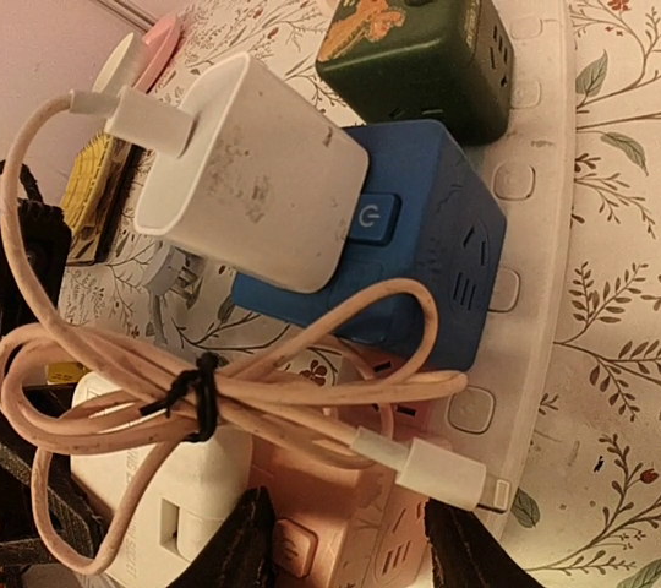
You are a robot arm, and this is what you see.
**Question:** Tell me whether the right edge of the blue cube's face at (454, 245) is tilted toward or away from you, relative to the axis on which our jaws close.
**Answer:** away

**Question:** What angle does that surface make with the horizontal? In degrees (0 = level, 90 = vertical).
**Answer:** 89 degrees

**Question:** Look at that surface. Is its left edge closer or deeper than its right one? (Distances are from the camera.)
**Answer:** closer

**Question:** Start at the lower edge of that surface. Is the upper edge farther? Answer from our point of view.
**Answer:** nope

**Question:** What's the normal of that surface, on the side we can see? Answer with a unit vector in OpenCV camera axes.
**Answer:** (0.73, 0.15, -0.66)

